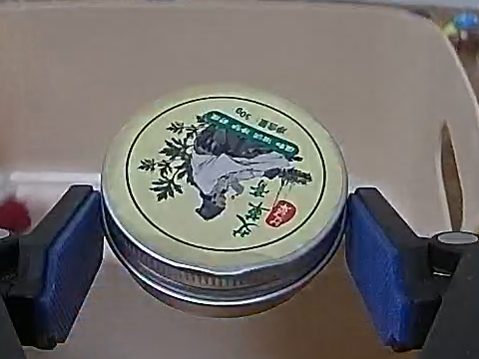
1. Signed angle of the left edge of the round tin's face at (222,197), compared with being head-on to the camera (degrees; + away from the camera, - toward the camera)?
0
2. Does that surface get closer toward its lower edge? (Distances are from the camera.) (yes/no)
Yes.
